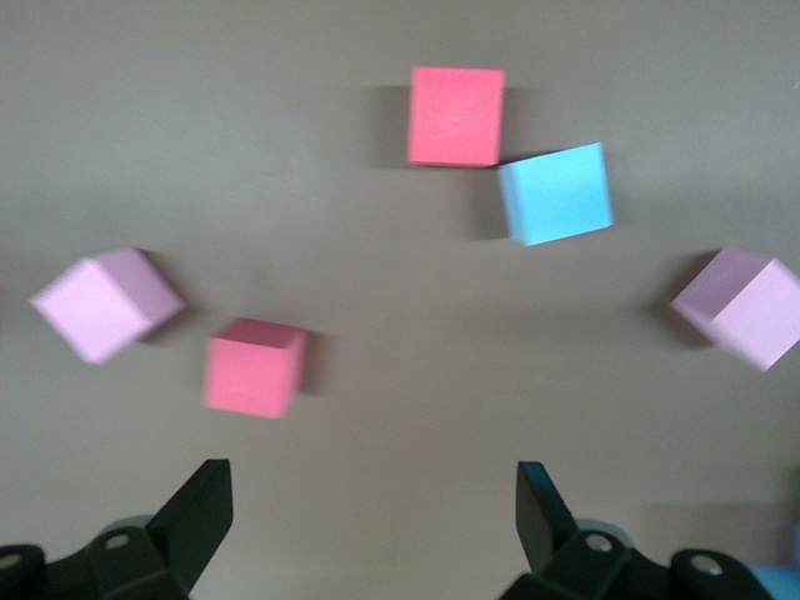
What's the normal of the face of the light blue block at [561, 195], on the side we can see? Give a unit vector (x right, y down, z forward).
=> x=-0.02, y=0.21, z=-0.98
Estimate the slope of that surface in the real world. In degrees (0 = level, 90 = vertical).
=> 1 degree
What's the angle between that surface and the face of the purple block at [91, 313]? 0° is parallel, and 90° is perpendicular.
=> 3 degrees
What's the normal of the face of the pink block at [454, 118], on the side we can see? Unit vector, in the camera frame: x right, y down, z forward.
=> x=-0.02, y=0.22, z=-0.98
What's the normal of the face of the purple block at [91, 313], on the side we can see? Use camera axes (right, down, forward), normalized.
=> x=-0.03, y=0.26, z=-0.97
